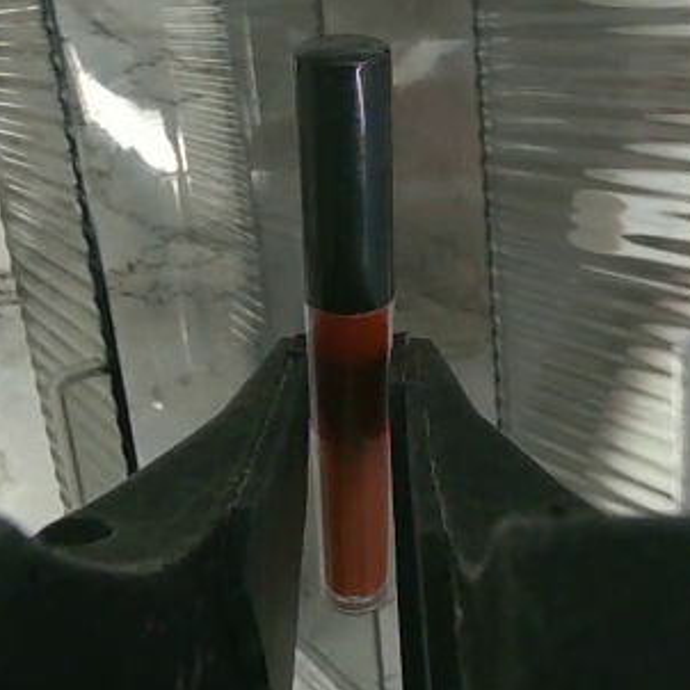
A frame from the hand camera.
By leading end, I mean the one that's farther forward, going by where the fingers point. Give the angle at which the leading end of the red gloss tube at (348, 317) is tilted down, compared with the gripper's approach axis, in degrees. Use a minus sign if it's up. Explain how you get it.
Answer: Ends: upper (343, 37); lower (354, 611)
Axis, lower to upper (right, down, forward): [-0.02, -0.90, -0.44]
Fingers: [0.03, -0.83, 0.55]
Result: -60
